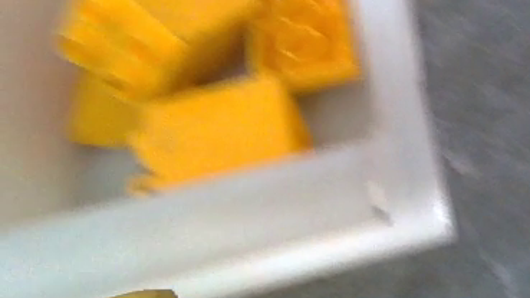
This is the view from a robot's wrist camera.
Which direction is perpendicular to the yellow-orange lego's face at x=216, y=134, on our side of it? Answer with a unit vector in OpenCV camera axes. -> (-0.24, -0.49, -0.84)
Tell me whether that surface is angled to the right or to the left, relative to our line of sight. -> Left.
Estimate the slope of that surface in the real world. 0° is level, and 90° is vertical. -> 7°.
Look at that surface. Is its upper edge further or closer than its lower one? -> Further.
